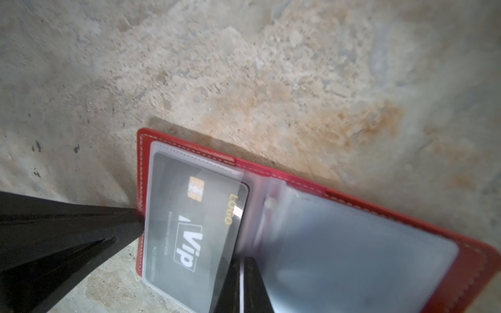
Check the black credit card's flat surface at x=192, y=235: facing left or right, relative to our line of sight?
Left.
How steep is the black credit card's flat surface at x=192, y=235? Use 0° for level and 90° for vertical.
1 degree.
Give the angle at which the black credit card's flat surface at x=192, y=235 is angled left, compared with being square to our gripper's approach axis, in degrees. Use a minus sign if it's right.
20
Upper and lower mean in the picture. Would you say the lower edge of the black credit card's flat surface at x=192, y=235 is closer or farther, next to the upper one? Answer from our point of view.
Farther.
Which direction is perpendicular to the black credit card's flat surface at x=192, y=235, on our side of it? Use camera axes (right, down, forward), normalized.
(-0.27, 0.13, -0.95)
